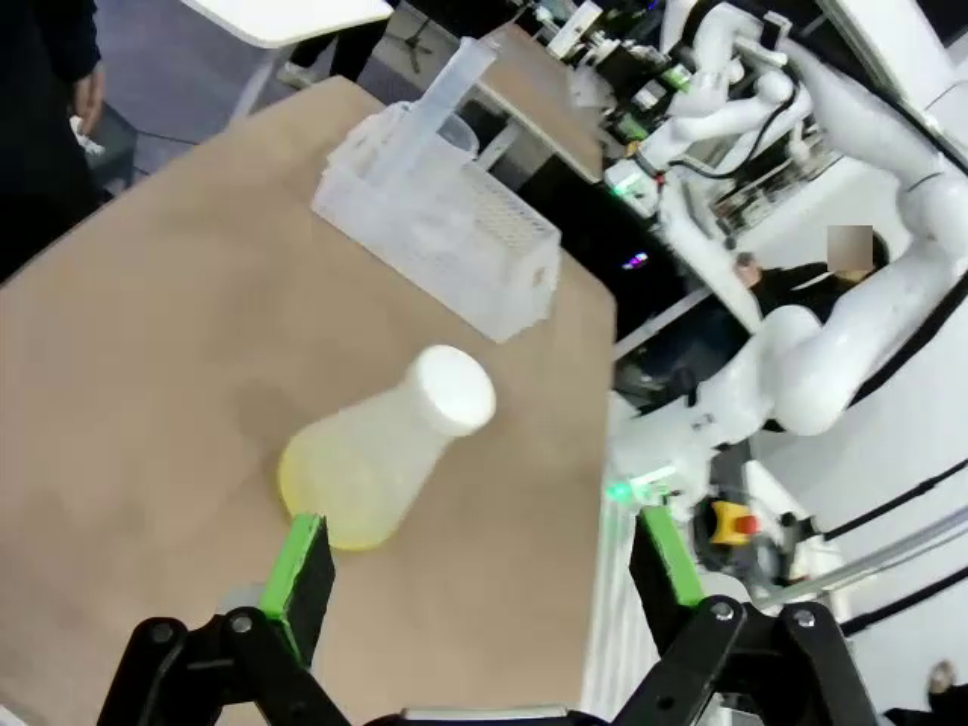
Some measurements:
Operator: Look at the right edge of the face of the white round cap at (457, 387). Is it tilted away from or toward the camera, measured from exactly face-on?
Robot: away
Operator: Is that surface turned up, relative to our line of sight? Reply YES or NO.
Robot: YES
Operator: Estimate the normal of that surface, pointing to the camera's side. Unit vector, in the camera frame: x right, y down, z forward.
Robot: [0.60, -0.49, -0.64]
